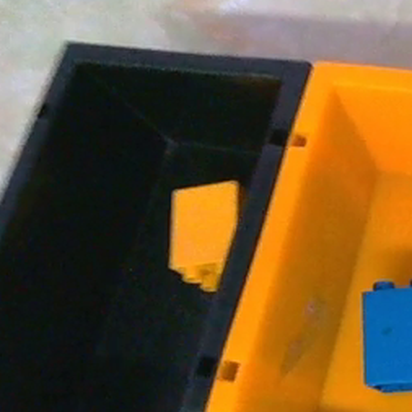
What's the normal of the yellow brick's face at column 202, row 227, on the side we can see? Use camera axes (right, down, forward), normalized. (-0.48, -0.35, -0.81)
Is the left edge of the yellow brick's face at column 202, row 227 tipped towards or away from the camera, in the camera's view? away from the camera
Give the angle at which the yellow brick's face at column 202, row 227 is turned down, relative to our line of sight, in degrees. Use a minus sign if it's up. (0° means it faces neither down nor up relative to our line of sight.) -21
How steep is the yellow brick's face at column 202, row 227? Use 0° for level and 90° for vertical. 1°
